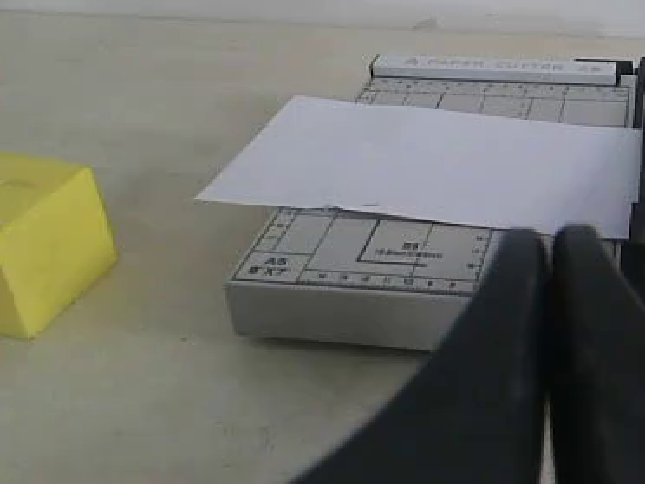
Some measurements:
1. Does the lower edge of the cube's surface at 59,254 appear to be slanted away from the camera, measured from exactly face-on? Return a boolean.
true
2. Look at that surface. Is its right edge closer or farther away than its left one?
farther away
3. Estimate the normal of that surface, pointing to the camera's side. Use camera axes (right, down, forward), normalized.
x=0.86, y=0.16, z=-0.49
